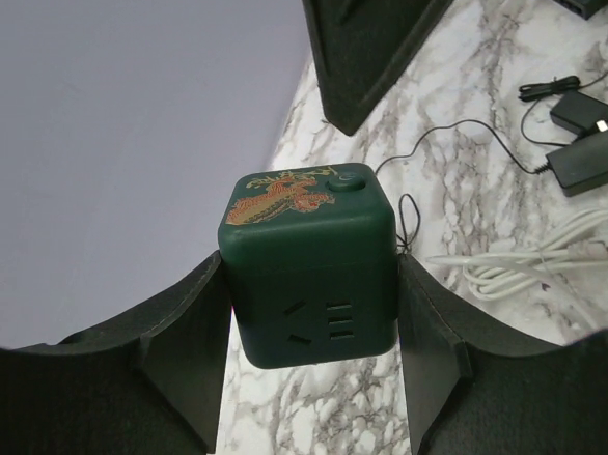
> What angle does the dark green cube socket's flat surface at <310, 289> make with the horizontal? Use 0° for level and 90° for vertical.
61 deg.
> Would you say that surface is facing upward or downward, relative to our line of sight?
Downward.
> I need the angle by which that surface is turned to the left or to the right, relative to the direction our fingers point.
5 deg to the right.
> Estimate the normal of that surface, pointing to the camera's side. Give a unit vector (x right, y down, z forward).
(0.01, 0.44, -0.90)
